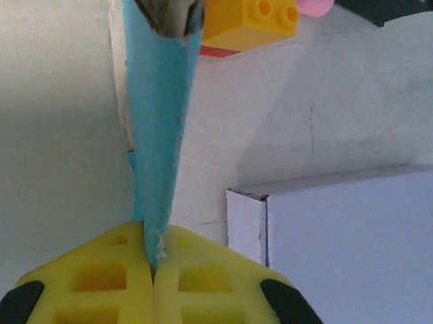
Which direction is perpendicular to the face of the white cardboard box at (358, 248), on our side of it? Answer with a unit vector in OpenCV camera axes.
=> (0.56, 0.09, -0.82)
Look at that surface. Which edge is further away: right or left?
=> Right.
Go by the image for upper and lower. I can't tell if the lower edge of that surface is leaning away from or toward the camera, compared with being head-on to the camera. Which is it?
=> Away.
